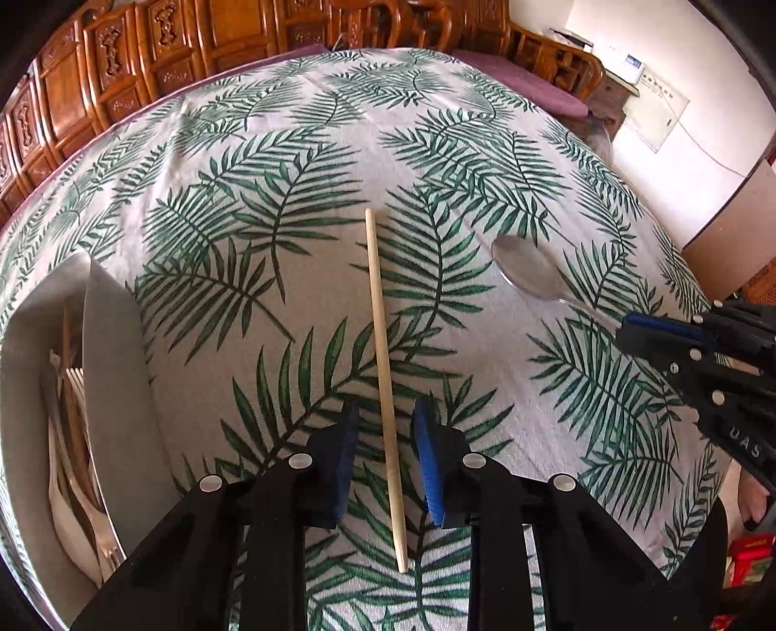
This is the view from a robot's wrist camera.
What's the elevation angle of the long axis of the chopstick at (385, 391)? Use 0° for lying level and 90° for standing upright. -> 0°.
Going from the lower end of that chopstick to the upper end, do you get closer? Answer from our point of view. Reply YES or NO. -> NO
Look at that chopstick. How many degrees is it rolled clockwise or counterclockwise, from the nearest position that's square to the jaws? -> 7° counterclockwise.
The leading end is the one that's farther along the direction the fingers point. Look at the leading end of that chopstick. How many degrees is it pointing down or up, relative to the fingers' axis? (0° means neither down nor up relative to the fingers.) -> 52° up.
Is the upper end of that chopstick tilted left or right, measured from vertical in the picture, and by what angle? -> 5° left.
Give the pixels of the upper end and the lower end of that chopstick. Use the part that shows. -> (369, 208) and (403, 572)
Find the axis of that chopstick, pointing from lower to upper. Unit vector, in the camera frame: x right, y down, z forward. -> [-0.09, -0.90, 0.43]
